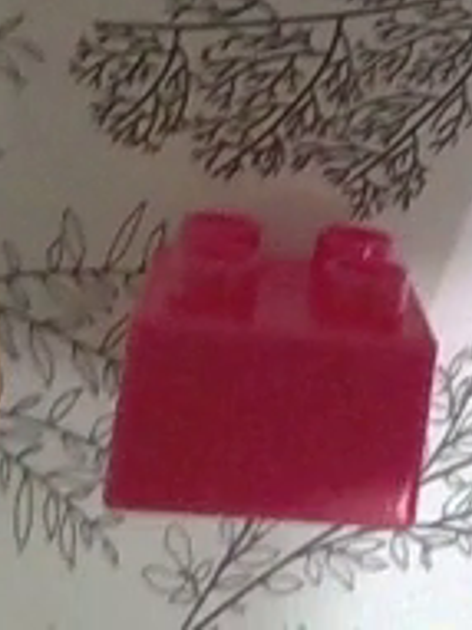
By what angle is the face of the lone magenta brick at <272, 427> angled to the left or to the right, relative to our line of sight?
right by 1°

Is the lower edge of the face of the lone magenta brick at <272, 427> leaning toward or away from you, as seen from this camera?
away

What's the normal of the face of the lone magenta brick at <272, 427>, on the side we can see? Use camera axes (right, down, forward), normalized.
x=-0.01, y=0.29, z=-0.96

